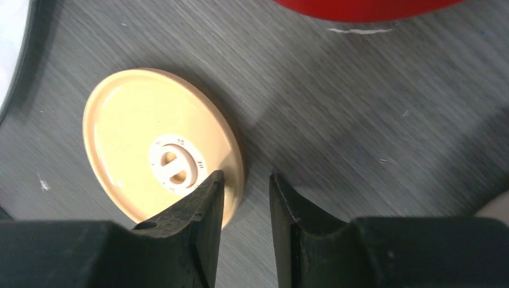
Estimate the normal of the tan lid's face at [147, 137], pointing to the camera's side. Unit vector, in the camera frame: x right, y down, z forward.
(-0.31, 0.36, -0.88)

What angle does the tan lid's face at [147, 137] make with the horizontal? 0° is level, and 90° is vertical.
2°

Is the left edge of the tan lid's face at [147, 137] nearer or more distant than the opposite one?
more distant

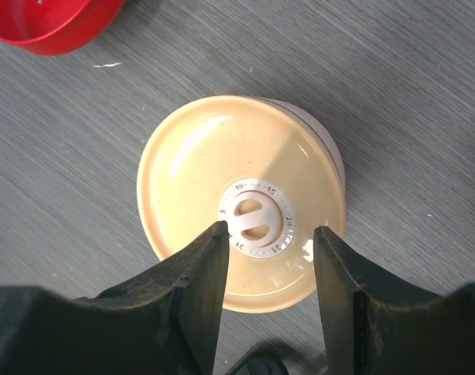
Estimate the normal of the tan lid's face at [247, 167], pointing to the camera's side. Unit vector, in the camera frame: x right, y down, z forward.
(-0.37, 0.24, -0.90)

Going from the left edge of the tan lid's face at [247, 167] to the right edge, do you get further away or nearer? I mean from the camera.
nearer

